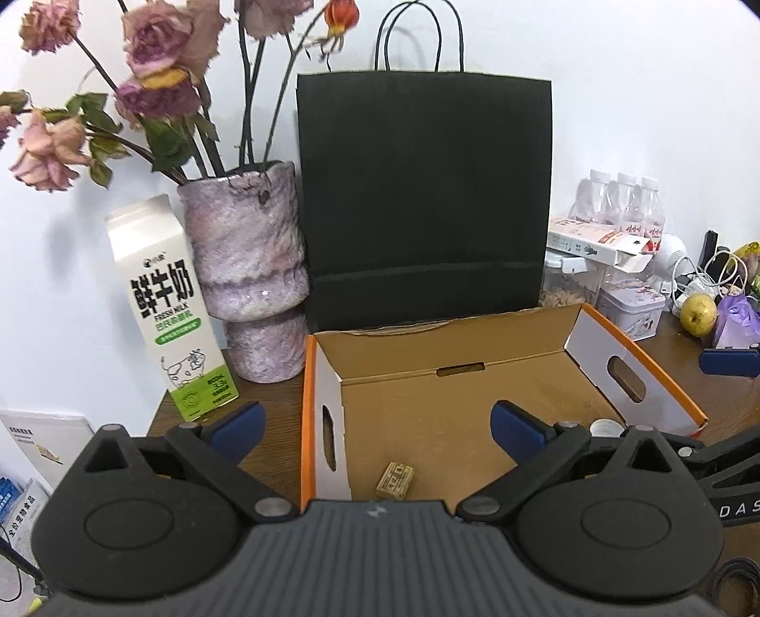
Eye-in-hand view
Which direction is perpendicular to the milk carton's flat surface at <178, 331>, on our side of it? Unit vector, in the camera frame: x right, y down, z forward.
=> (0.68, 0.30, -0.67)
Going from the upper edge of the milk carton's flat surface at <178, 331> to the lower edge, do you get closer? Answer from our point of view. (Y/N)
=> N
